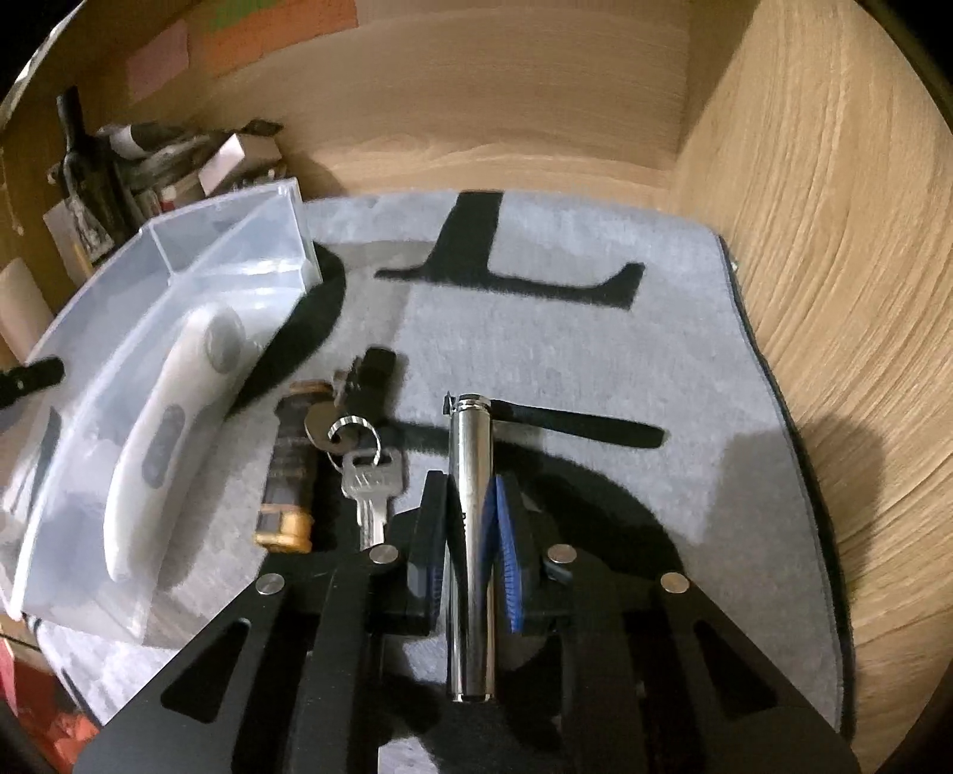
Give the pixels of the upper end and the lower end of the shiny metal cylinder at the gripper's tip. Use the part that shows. column 472, row 395 and column 470, row 701
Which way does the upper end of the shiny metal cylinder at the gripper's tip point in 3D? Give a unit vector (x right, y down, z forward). [-0.01, -0.83, 0.56]
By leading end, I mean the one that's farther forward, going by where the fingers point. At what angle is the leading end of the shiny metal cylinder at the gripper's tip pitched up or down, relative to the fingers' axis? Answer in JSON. {"direction": "up", "degrees": 42}
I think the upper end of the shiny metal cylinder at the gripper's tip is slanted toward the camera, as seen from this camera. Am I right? No.
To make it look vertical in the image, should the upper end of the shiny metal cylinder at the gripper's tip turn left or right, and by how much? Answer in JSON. {"turn": "none", "degrees": 0}
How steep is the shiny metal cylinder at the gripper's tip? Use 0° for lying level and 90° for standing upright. 6 degrees.
